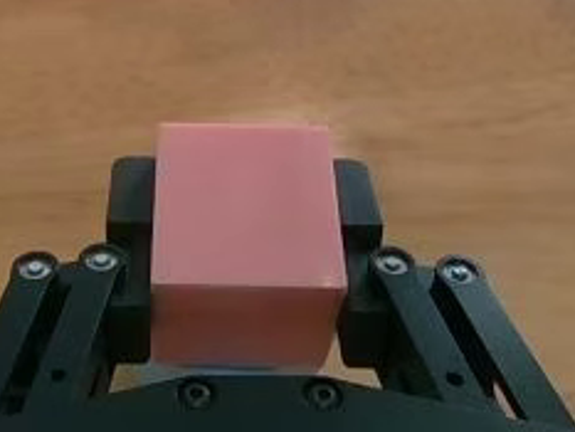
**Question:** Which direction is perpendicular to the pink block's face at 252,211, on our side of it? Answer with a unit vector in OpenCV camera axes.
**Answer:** x=0.06, y=-0.64, z=-0.77

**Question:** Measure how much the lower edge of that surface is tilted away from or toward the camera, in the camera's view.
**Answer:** 40° toward

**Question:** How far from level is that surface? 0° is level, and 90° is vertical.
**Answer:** 12°

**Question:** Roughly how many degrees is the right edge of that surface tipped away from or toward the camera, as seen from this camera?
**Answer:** 3° away

